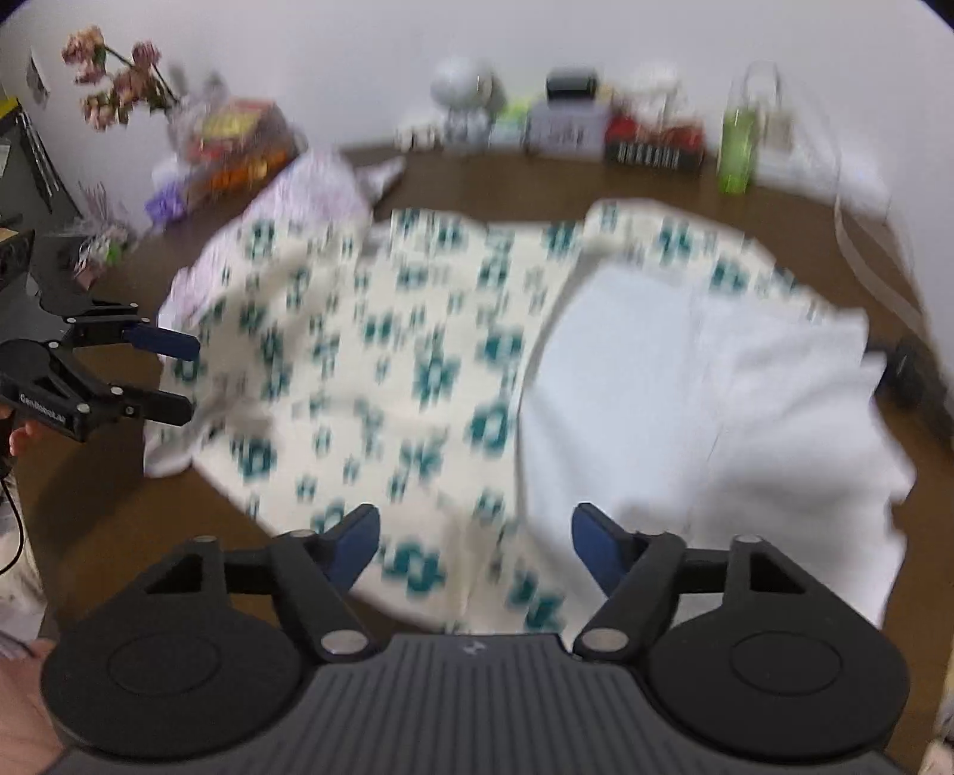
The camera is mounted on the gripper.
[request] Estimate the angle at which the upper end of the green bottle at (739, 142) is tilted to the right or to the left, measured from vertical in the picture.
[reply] to the right by 7 degrees
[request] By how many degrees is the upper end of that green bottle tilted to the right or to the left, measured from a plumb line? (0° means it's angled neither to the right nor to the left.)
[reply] to the right by 3 degrees
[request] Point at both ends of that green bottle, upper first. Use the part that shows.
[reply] (744, 90) and (731, 195)
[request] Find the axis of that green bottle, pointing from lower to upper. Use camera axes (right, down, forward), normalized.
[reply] x=-0.07, y=-0.74, z=-0.67
